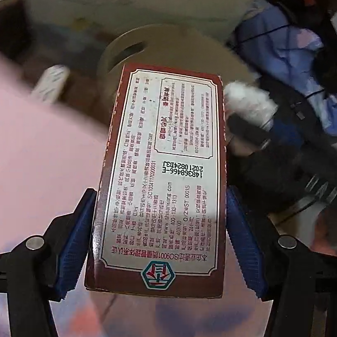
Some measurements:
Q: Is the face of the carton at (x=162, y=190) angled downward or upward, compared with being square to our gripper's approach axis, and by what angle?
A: 45° upward
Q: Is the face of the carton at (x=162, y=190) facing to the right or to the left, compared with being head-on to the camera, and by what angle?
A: 6° to the right
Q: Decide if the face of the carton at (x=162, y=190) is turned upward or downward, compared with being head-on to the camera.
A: Upward
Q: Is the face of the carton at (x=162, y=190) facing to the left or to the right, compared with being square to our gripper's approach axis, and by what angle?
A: 7° to the right
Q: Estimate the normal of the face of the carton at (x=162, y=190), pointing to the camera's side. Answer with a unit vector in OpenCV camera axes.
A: (0.12, -0.36, -0.92)
